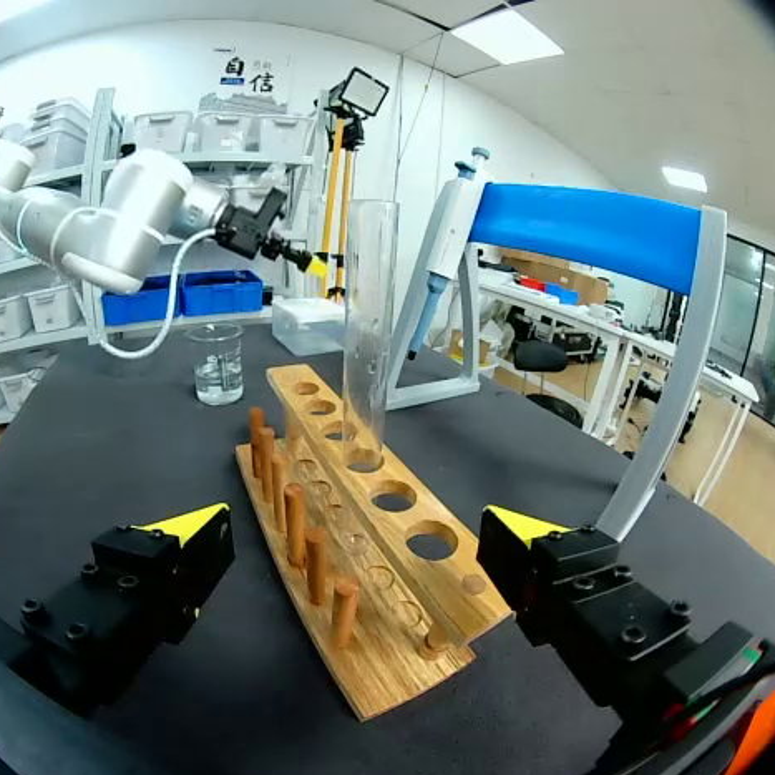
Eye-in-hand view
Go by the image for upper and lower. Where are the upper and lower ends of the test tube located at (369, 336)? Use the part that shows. (373, 200) and (364, 472)
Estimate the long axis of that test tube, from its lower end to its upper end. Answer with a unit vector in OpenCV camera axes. (0.05, -0.91, -0.41)
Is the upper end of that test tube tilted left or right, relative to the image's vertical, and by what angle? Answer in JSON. {"direction": "right", "degrees": 2}
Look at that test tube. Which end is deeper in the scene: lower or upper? lower
